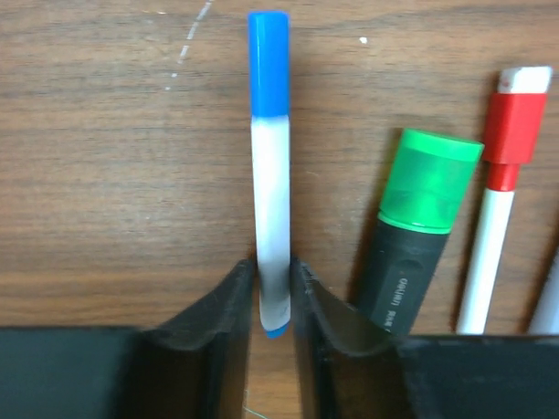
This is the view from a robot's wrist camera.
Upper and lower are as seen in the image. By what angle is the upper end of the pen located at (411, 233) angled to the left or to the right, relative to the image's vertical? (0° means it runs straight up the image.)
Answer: 16° right.
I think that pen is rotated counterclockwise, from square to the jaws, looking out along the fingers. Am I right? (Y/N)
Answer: N
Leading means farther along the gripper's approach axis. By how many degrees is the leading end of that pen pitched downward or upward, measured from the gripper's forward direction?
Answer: 61° up.
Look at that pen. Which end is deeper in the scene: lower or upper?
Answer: Lower.
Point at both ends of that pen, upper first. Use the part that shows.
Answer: (439, 134) and (383, 329)
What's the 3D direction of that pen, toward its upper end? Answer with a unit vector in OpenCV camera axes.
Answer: x=0.13, y=-0.94, z=-0.32
